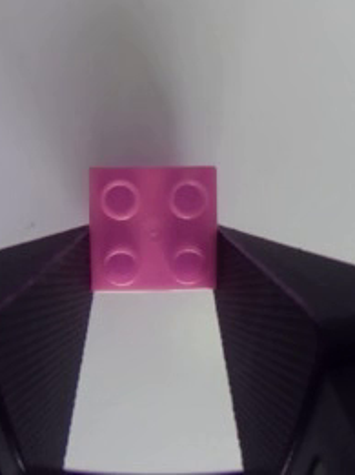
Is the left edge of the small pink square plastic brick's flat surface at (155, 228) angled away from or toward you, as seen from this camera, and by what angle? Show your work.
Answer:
Normal (right, down, forward): (0.06, 0.17, -0.98)
Result: 1° toward
